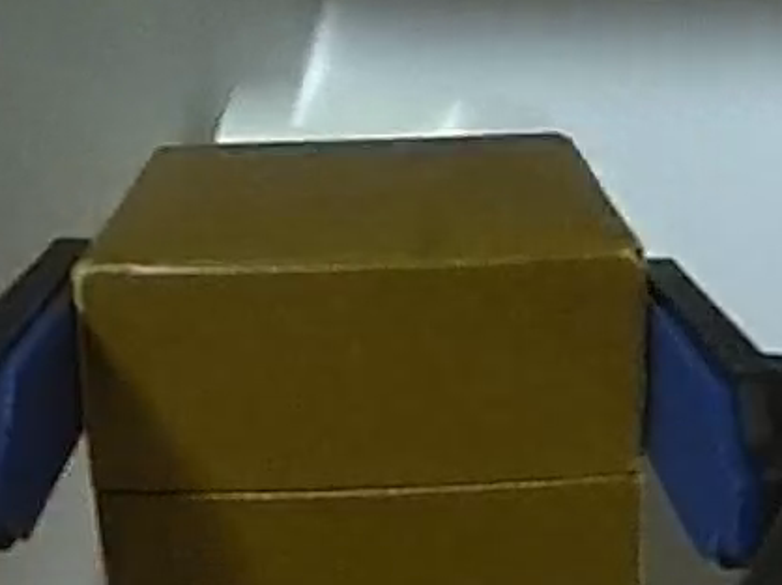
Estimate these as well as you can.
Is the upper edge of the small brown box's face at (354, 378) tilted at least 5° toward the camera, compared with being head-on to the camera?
Yes
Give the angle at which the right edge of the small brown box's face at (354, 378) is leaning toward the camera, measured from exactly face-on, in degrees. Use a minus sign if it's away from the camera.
2
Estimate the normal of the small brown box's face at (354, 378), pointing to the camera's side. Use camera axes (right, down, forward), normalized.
[0.00, 0.35, -0.94]
